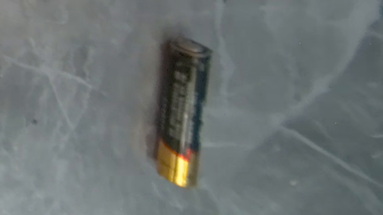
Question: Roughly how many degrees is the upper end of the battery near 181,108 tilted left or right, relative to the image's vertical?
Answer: 4 deg right

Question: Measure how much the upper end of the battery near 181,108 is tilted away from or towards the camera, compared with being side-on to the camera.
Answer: 25 deg towards the camera

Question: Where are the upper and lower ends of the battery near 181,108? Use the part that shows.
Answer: 186,37 and 176,184

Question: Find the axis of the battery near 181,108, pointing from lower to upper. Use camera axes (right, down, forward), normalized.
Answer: (0.18, -0.90, -0.41)

